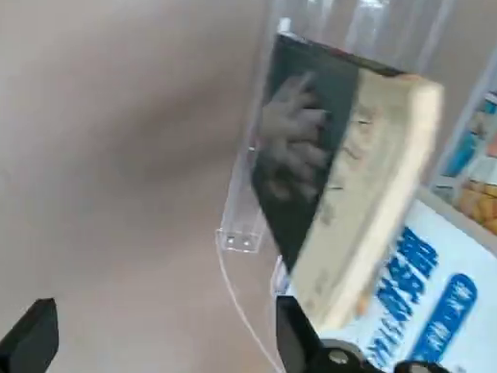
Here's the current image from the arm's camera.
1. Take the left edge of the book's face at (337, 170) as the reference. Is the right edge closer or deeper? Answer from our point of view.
Closer
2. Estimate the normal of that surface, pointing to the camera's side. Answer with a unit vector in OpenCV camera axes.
[-0.95, -0.07, -0.30]
